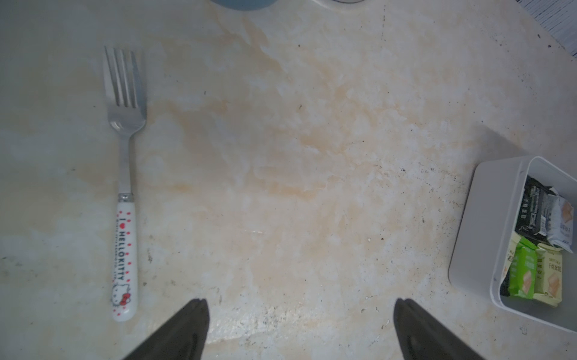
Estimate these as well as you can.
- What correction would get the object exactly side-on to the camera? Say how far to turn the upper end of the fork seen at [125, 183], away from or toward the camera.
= turn it 4 deg toward the camera
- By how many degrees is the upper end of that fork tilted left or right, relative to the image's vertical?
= 0 deg
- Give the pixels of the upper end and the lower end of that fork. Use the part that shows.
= [125, 45] and [125, 321]
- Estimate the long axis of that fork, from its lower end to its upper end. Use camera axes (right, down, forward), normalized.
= (-0.03, -1.00, 0.06)
